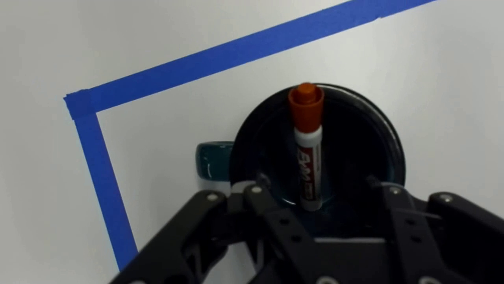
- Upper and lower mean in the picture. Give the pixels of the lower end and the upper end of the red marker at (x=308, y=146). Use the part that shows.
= (x=312, y=210) and (x=305, y=82)
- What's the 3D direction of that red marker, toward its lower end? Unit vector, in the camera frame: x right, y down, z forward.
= x=0.17, y=0.68, z=0.71
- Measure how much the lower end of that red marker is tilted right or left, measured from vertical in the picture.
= right by 3°
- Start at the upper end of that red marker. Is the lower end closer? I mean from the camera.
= no
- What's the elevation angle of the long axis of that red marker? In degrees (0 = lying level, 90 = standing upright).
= 46°
